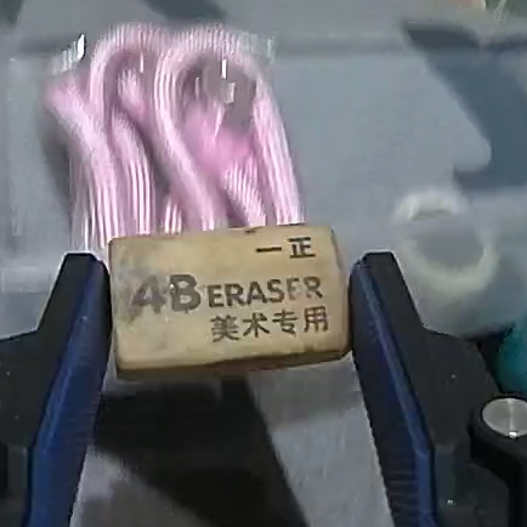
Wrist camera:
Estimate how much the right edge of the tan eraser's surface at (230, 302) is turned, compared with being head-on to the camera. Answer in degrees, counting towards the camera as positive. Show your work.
Normal (right, down, forward): x=0.18, y=-0.31, z=-0.93
Result: -8

